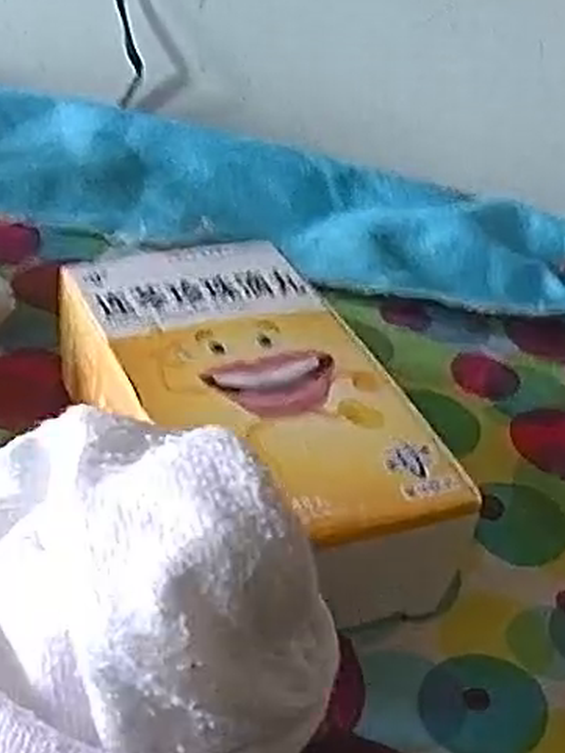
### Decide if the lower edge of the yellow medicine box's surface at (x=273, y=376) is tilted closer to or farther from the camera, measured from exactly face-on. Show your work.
Normal (right, down, forward): [0.17, -0.78, -0.61]
Result: closer

